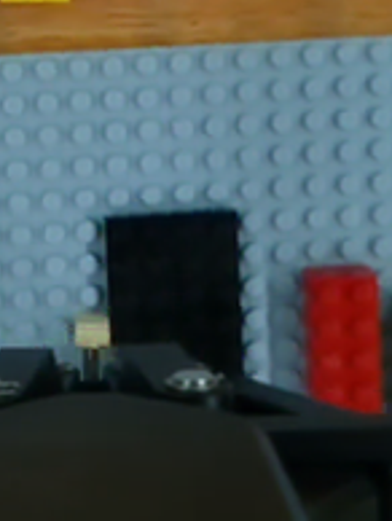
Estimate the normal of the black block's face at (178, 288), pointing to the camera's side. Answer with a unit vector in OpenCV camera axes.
(0.09, 0.23, -0.97)

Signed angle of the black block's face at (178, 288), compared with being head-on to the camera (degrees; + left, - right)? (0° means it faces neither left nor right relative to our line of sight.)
-5

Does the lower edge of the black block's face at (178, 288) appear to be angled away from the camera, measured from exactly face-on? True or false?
True

